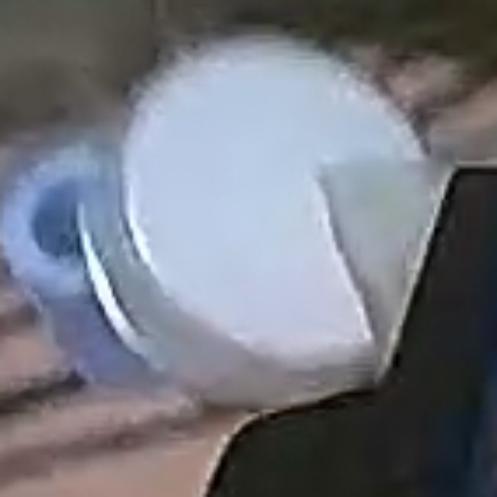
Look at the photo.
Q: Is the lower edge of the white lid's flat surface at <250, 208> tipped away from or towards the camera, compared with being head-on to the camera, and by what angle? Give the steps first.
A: Normal (right, down, forward): [0.22, -0.34, -0.91]
Result: 21° towards
